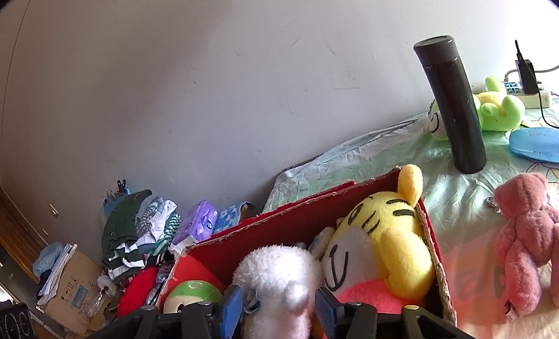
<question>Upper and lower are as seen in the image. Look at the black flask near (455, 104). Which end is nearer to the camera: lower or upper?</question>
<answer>upper</answer>
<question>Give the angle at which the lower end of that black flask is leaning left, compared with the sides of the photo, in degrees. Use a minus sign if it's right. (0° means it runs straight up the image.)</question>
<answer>-18</answer>
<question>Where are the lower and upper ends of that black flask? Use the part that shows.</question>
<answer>(472, 174) and (429, 37)</answer>
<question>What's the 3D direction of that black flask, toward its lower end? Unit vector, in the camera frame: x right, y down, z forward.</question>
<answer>[0.55, 0.77, 0.32]</answer>
